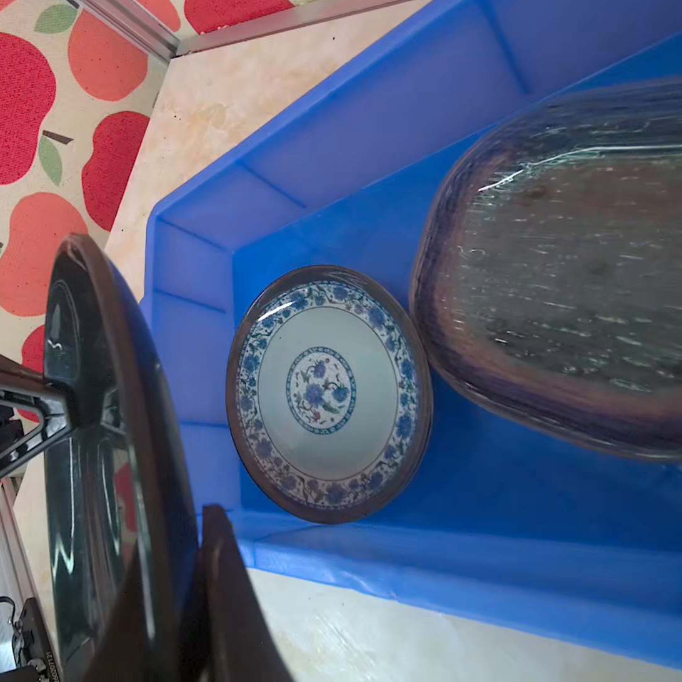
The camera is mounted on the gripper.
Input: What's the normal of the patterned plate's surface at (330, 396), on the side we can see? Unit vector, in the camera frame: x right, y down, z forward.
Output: x=-0.52, y=-0.12, z=-0.85
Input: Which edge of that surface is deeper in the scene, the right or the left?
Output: The left edge.
